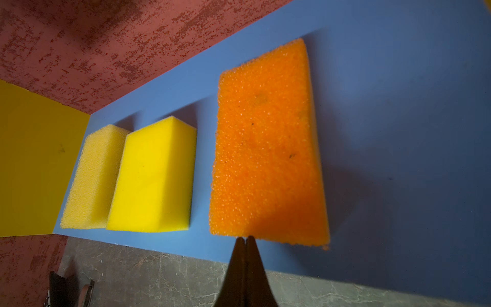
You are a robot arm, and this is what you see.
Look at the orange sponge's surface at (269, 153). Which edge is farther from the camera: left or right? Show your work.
Normal (right, down, forward): x=-0.50, y=-0.27, z=-0.82
Result: The left edge
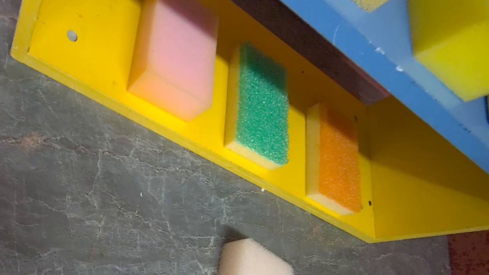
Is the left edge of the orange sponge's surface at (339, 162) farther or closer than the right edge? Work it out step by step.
Normal (right, down, forward): x=0.71, y=-0.39, z=-0.58
Result: Closer
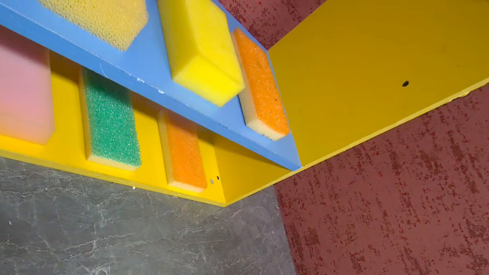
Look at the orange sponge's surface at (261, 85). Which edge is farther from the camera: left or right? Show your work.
Normal (right, down, forward): x=0.79, y=-0.47, z=-0.40
Result: The right edge
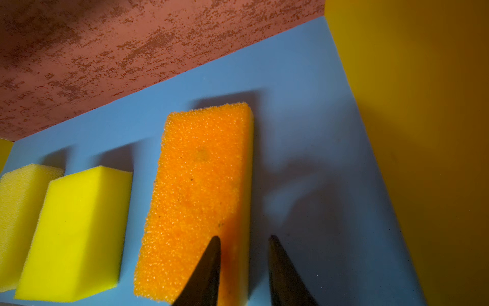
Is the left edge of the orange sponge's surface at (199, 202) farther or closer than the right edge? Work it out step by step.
Normal (right, down, forward): x=-0.31, y=-0.31, z=-0.90
Result: Farther
